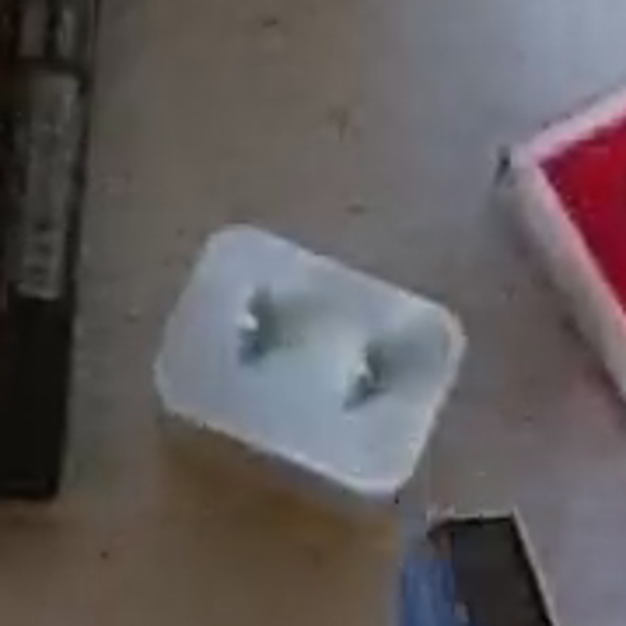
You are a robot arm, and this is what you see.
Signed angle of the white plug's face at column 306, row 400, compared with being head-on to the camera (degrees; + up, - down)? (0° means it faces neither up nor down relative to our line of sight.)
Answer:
10
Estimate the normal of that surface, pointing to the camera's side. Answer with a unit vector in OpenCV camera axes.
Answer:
x=0.09, y=-0.21, z=-0.97
